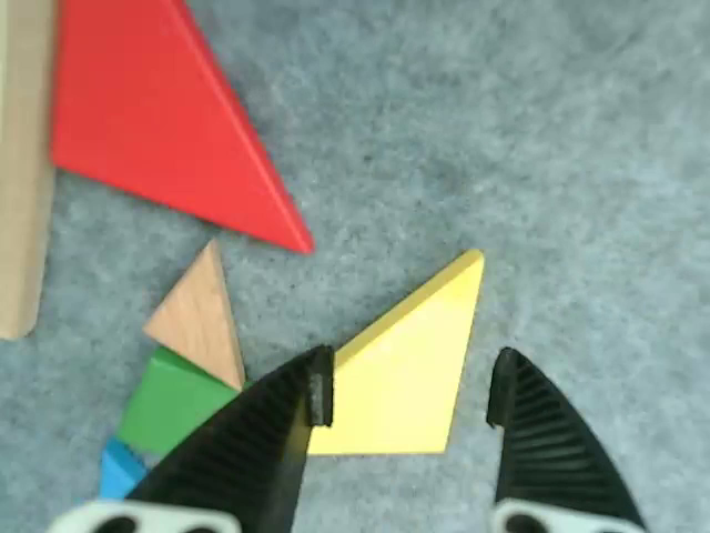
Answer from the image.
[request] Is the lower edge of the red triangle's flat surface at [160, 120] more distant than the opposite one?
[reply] yes
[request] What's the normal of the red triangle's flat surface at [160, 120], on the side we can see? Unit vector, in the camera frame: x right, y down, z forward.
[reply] x=-0.05, y=0.42, z=-0.91
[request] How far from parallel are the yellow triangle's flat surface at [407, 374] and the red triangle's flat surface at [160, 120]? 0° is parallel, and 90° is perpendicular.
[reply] 5 deg
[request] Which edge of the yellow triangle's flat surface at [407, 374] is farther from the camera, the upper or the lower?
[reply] the lower edge
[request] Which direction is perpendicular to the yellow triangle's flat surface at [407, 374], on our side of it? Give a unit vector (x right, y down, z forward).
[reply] x=0.03, y=0.40, z=-0.91
